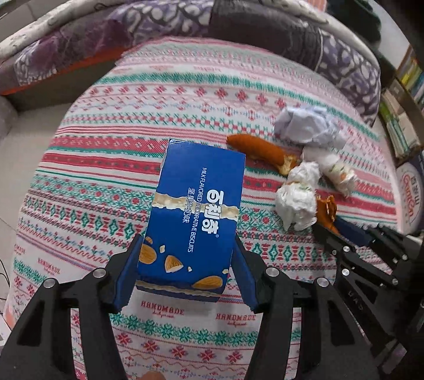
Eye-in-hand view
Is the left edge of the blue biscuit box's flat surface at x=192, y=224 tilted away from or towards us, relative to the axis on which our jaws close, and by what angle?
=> 0 degrees
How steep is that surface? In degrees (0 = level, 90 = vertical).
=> 4 degrees
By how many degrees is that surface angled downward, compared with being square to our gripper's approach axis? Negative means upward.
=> -30
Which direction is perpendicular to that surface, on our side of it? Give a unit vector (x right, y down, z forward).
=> x=0.16, y=-0.28, z=-0.95
